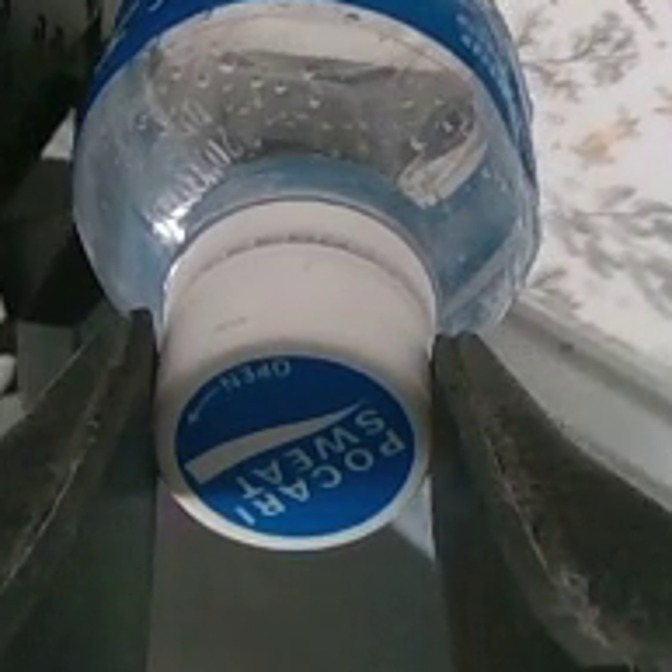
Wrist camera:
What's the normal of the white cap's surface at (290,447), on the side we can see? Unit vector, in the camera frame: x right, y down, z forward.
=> x=0.07, y=0.48, z=-0.88
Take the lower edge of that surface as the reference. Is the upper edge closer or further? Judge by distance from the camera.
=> Closer.
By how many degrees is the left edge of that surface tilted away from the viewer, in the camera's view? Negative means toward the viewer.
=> -3
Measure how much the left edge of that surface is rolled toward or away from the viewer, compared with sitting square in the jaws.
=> Toward the viewer by 3 degrees.
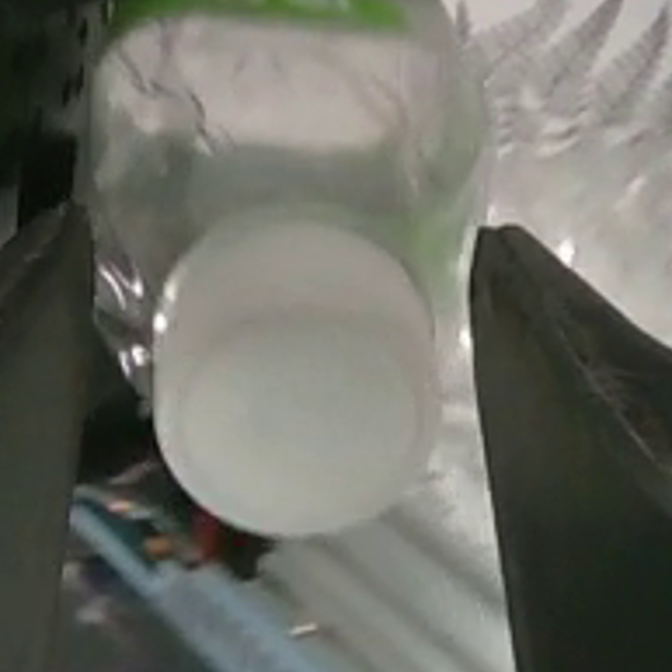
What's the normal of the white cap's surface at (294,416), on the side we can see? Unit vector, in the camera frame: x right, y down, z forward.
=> x=0.05, y=0.46, z=-0.89
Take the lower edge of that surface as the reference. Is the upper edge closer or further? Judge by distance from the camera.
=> Closer.
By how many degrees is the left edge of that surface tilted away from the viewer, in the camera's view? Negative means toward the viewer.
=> -1
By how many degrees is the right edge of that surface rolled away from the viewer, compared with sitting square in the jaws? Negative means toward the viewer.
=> 1
